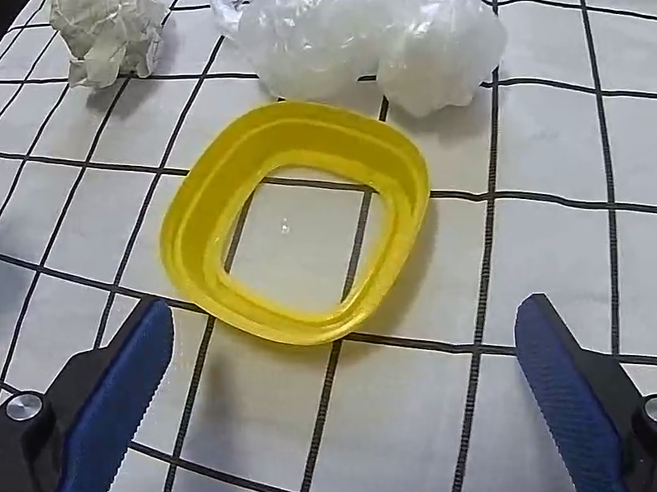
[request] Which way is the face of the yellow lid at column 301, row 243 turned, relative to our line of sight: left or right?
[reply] left
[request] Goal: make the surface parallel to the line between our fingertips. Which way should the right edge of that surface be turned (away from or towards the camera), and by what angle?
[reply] turn it away from the camera by 10°
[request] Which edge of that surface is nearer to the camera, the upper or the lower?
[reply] lower
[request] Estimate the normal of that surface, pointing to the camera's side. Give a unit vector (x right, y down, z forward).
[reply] x=-0.20, y=-0.42, z=-0.89
